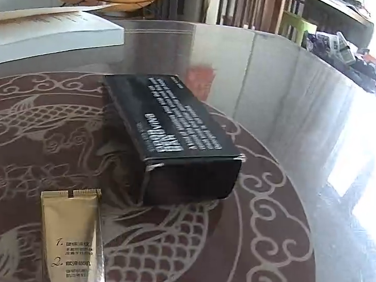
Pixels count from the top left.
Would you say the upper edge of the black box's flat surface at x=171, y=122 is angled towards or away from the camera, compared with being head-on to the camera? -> Away.
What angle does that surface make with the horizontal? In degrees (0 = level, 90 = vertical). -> 1°.
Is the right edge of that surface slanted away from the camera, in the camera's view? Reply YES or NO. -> YES
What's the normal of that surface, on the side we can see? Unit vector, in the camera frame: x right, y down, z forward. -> x=0.22, y=-0.81, z=-0.54
